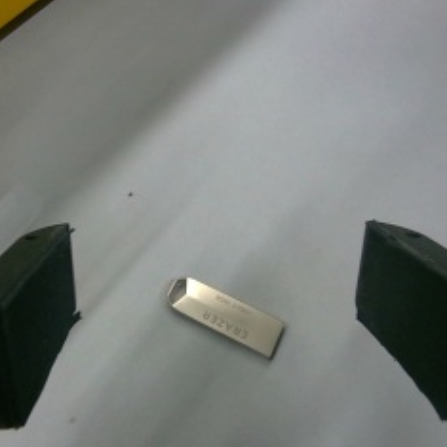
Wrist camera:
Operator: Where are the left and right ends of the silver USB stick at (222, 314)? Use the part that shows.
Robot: (169, 288) and (279, 341)
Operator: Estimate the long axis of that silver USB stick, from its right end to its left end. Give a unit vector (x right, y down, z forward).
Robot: [-0.90, -0.38, 0.20]
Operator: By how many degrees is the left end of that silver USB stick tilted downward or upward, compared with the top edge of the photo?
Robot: 26 degrees up
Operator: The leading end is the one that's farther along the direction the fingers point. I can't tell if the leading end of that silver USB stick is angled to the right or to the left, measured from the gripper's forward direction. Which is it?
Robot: Left
